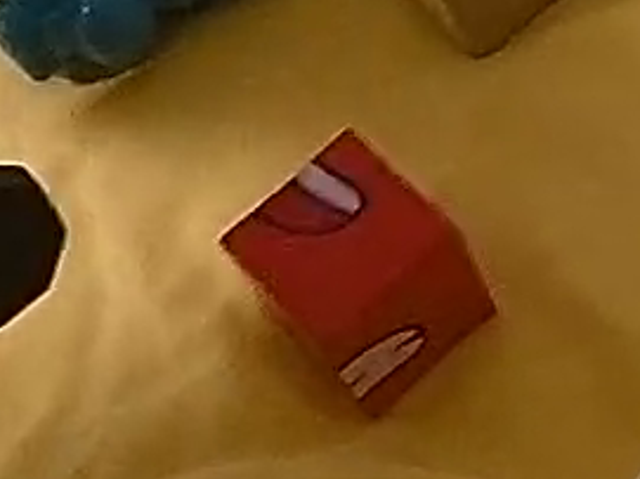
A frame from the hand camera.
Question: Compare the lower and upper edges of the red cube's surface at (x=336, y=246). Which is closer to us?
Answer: the lower edge

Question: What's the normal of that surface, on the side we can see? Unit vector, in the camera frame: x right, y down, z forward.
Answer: x=-0.33, y=-0.40, z=-0.85

